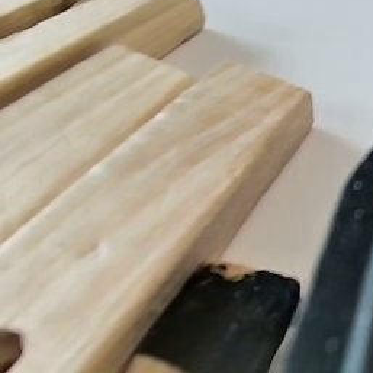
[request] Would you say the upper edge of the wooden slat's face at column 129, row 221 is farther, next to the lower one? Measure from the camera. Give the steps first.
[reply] Normal (right, down, forward): [-0.14, -0.67, -0.73]
Result: yep
